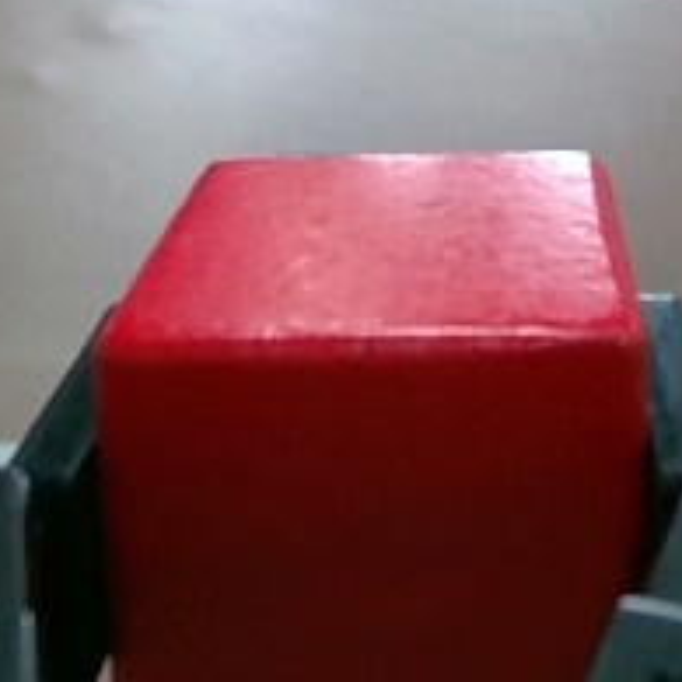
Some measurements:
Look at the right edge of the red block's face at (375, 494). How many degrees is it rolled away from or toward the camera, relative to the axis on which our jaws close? 1° away.
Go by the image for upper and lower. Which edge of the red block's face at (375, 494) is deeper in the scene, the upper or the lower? Lower.
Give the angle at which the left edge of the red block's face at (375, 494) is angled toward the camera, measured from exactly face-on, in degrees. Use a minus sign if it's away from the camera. -4
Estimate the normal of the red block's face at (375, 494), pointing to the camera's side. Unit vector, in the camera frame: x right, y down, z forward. [-0.09, 0.39, -0.92]
